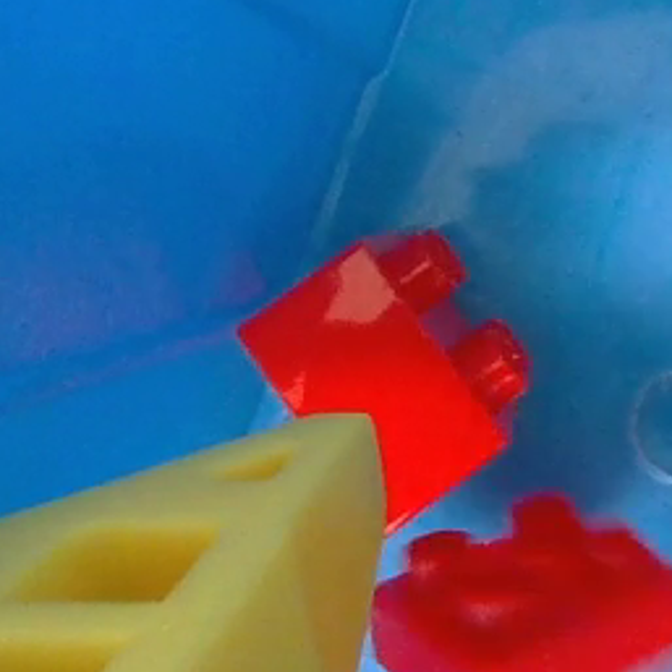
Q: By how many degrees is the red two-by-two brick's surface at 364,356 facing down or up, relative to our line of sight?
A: 0 degrees
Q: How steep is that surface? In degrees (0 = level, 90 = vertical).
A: 10 degrees
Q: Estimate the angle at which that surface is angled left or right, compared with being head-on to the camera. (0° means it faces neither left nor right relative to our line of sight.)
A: 15 degrees left
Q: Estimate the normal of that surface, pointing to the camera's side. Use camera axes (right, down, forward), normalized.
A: x=-0.29, y=-0.02, z=-0.96
